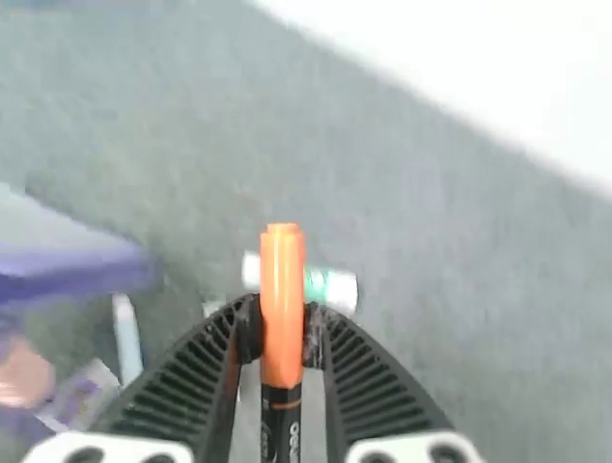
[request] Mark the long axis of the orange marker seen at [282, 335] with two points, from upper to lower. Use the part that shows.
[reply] [284, 224] and [279, 462]
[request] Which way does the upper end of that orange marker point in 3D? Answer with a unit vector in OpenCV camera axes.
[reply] [0.02, -1.00, 0.00]
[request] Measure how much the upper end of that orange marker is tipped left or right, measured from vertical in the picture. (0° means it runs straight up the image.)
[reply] 1° right
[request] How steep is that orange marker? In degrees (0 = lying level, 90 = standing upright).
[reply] 30°
